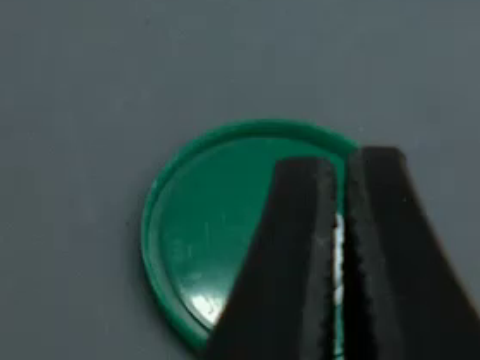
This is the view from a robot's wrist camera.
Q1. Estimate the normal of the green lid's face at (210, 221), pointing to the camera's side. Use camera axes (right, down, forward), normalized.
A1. (0.12, -0.59, -0.80)

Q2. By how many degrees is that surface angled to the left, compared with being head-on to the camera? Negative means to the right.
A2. -7

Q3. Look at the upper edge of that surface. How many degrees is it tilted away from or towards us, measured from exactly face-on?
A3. 34° away from us

